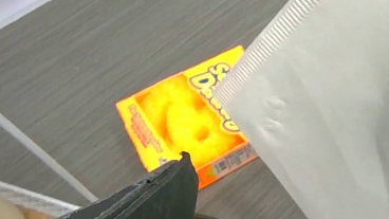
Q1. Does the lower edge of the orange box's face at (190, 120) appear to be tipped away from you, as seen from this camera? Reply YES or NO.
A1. NO

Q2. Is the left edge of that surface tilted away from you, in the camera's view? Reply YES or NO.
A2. YES

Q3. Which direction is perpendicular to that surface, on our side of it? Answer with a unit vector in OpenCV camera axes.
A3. x=-0.21, y=-0.47, z=-0.86

